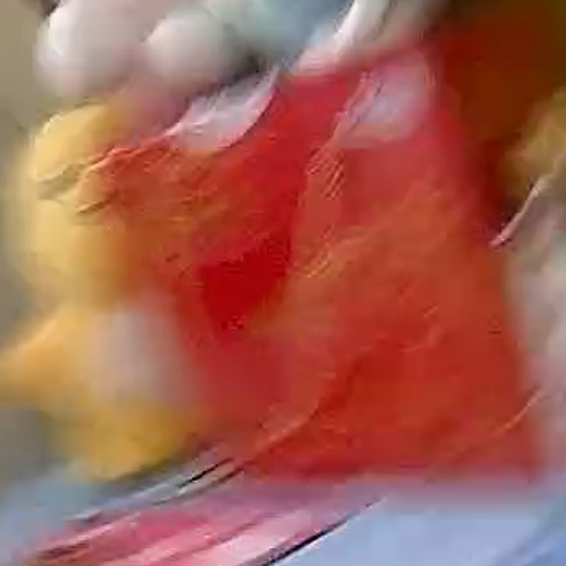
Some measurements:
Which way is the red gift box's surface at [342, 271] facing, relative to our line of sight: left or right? Left
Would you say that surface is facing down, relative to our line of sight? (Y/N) Y
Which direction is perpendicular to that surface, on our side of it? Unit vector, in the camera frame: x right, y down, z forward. x=-0.61, y=0.32, z=-0.72
